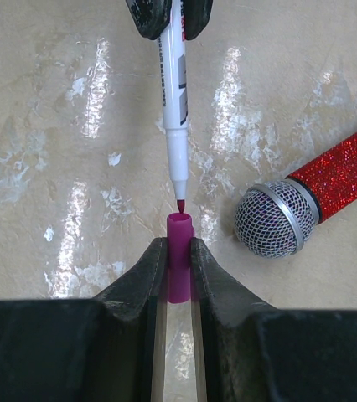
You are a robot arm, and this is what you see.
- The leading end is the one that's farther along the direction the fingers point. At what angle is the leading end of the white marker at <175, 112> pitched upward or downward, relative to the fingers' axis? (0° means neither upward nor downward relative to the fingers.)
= 58° upward
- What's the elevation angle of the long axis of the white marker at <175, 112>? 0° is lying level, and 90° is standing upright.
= 21°
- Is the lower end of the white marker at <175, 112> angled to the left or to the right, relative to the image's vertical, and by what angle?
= 3° to the right
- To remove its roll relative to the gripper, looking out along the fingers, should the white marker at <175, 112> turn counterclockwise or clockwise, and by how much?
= turn it 3° clockwise
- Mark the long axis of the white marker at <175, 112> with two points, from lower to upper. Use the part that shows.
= <180, 209> and <169, 0>
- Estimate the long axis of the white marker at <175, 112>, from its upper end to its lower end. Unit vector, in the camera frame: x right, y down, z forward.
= [0.06, 0.95, 0.30]
